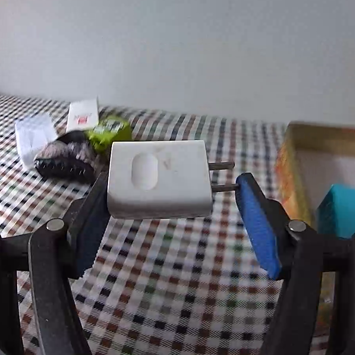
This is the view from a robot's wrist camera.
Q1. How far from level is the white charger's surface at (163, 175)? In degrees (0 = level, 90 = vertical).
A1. 21°

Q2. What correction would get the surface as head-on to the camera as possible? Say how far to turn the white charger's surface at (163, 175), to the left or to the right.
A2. turn it 3° to the right

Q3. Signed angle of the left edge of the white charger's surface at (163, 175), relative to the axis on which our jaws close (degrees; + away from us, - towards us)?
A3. 1

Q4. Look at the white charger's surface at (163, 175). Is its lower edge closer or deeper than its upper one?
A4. closer

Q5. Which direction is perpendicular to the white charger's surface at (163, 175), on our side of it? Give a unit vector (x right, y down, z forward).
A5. [0.01, -0.41, -0.91]

